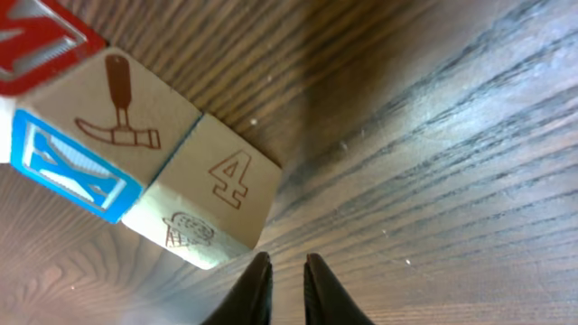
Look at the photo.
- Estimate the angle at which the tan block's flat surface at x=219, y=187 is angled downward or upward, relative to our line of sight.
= Up by 22°.
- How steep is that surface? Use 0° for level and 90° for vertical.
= 87°.
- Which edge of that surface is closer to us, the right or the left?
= Left.
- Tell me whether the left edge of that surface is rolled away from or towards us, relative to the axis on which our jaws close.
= Towards.
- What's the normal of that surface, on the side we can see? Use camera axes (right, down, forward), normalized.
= (0.62, -0.40, -0.67)
